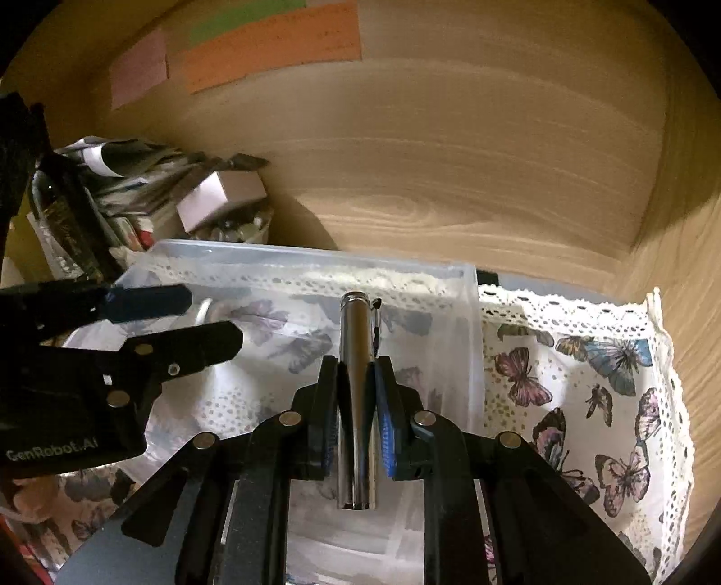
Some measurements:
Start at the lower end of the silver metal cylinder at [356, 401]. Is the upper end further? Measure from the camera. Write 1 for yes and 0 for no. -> 1
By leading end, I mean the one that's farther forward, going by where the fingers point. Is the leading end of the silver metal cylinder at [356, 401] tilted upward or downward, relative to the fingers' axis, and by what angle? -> Upward by 33°
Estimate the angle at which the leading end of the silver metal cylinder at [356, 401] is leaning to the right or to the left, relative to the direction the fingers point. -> To the right by 1°
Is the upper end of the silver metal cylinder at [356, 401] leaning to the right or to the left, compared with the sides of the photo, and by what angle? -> To the right by 1°
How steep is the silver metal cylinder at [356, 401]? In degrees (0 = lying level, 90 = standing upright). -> 3°
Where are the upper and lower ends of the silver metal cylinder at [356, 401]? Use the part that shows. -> [357, 291] and [354, 509]
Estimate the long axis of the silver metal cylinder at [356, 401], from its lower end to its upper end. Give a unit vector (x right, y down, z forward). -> (0.00, -0.73, 0.69)
